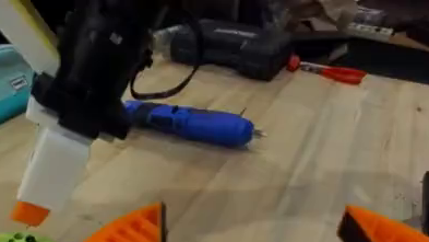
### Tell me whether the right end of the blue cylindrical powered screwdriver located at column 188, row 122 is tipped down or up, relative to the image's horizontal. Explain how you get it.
Ends: right column 253, row 135; left column 124, row 110
Result: down

